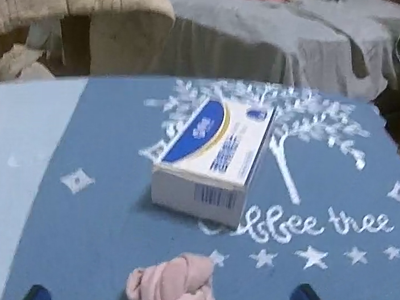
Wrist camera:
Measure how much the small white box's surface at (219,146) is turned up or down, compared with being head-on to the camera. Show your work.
Normal (right, down, forward): (0.04, -0.84, -0.55)
Result: up by 57°
